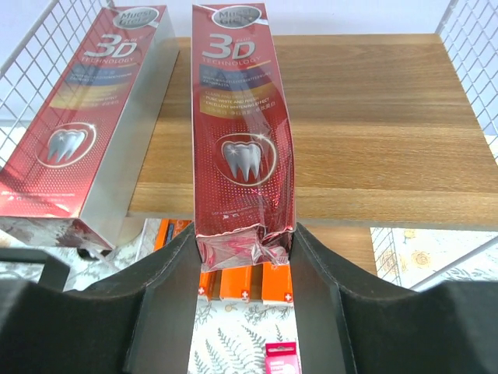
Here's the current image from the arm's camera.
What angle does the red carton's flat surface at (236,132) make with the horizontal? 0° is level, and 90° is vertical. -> 5°
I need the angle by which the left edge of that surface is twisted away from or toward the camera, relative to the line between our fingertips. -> toward the camera by 1°
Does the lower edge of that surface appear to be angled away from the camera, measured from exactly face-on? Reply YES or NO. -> NO
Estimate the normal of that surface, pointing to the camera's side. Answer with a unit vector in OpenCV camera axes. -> [0.02, -0.49, -0.87]
